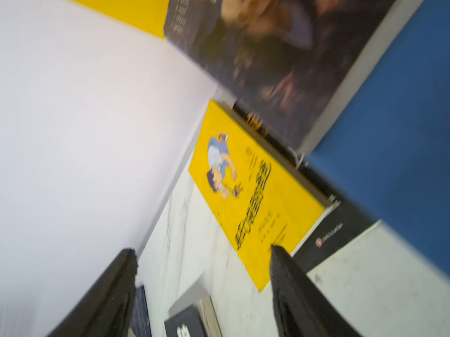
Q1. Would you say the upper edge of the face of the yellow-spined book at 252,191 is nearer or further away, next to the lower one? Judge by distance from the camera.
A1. nearer

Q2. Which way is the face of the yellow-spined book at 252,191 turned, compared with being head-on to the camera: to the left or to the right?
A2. left

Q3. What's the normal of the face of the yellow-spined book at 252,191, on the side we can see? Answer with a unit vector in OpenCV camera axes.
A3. (-0.77, 0.11, -0.63)

